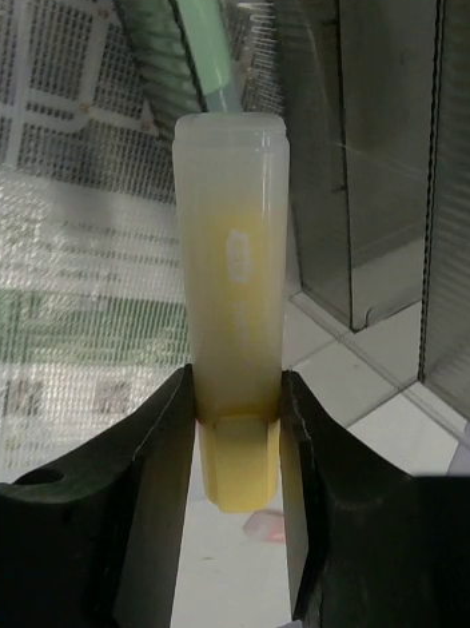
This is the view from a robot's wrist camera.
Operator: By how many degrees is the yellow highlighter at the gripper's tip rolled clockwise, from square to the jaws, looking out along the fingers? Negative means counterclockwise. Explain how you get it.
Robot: Ends: upper (230, 113); lower (240, 511)
Axis, lower to upper (right, down, forward): (-0.02, -0.93, -0.38)
Fingers: (0.04, -0.77, 0.64)
Result: -1
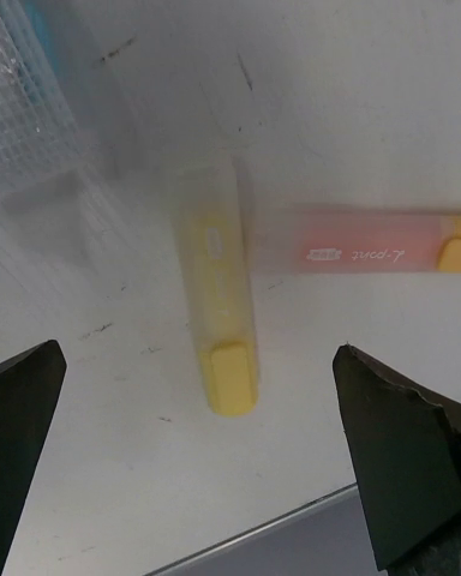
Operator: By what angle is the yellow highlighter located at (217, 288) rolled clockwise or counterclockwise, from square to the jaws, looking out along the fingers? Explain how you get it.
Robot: Ends: upper (198, 160); lower (236, 415)
Axis, lower to upper (right, down, forward): (-0.13, -0.91, -0.39)
Fingers: (-0.01, -0.77, 0.64)
Result: 9° counterclockwise
